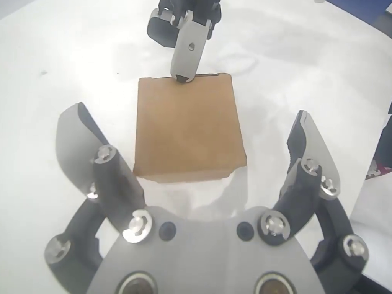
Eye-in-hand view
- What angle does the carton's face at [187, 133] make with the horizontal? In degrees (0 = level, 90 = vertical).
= 2 degrees
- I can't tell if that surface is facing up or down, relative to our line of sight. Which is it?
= Up
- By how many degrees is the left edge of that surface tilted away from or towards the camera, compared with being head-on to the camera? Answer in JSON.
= {"direction": "away", "degrees": 3}
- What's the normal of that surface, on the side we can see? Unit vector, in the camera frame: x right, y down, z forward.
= x=-0.01, y=-0.21, z=-0.98
